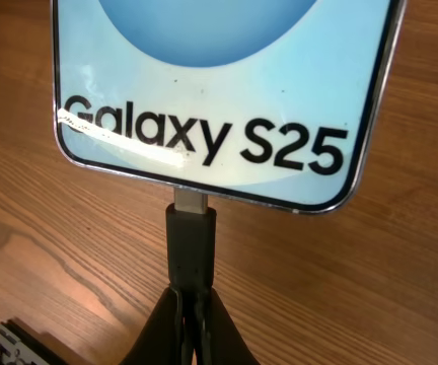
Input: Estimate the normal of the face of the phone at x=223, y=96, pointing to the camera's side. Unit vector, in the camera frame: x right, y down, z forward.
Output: x=-0.28, y=0.23, z=-0.93
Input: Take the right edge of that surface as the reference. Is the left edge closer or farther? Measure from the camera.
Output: farther
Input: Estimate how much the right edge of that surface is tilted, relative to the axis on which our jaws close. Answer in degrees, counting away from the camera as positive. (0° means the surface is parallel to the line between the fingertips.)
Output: -21
